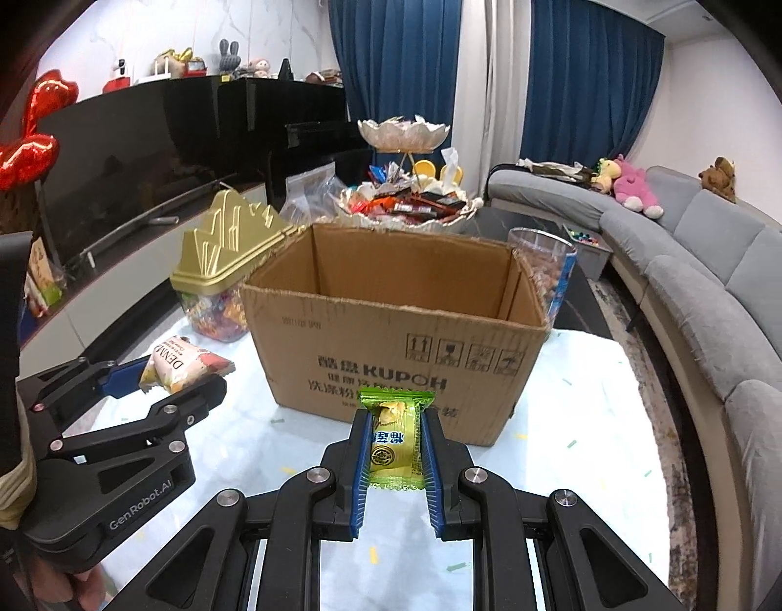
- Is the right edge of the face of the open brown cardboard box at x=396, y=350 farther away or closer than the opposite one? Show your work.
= Normal (right, down, forward): (-0.22, 0.55, -0.81)
Result: closer
